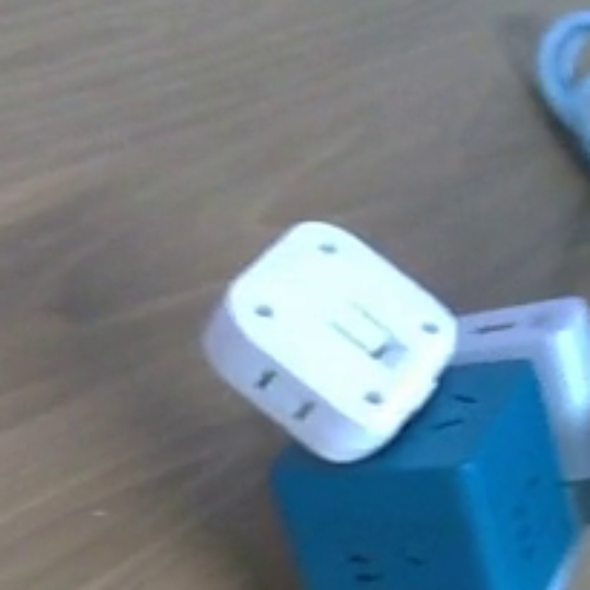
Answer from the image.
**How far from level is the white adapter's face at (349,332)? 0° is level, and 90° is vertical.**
11°.

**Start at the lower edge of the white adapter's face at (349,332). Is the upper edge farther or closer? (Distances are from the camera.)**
Farther.

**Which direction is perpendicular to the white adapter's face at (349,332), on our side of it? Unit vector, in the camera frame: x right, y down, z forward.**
x=0.39, y=-0.59, z=-0.70

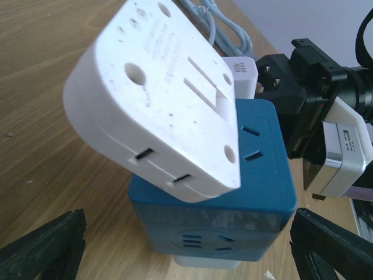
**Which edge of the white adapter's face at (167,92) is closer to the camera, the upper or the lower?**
The lower edge.

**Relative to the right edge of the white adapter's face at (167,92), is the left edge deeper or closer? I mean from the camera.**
Closer.

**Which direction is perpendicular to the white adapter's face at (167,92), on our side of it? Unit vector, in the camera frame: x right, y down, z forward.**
x=0.72, y=-0.39, z=-0.58

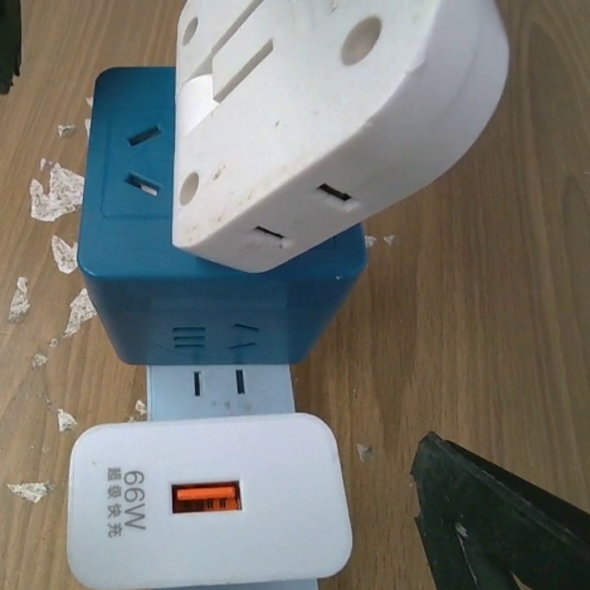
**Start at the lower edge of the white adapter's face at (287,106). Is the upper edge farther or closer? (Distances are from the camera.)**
Farther.

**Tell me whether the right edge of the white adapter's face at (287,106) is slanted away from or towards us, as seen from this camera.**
Towards us.

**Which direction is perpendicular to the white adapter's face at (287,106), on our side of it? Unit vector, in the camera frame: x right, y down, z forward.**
x=-0.73, y=-0.20, z=-0.66

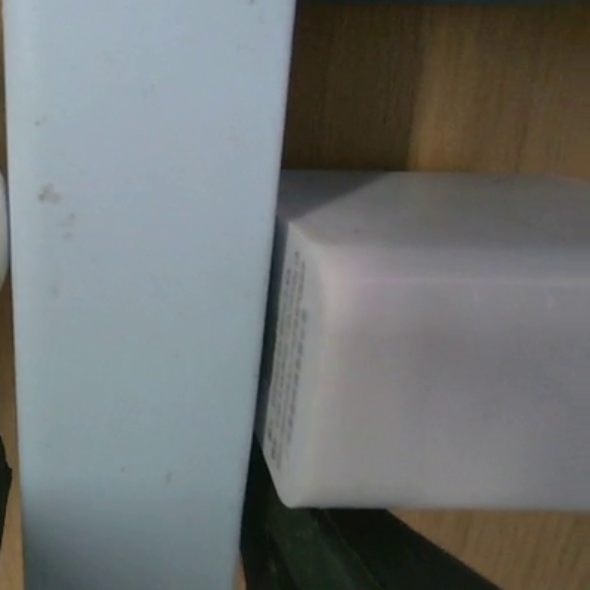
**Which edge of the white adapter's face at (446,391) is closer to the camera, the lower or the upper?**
The upper edge.

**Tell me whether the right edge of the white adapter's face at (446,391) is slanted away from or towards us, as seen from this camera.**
Away from us.

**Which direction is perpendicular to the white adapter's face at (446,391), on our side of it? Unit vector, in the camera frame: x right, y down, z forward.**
x=0.23, y=0.31, z=-0.92

